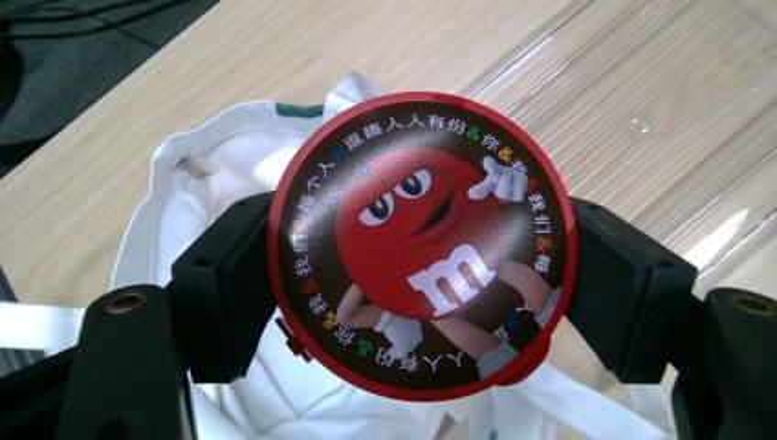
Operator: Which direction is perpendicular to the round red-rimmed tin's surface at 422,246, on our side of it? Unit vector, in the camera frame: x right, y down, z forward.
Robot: x=-0.02, y=-0.04, z=-1.00
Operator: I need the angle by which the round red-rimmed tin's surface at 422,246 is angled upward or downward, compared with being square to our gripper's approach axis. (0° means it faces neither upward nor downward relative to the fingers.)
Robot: up by 20°
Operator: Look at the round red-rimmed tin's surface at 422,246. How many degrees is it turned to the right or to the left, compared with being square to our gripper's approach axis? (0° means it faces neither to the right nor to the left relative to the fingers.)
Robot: left by 1°
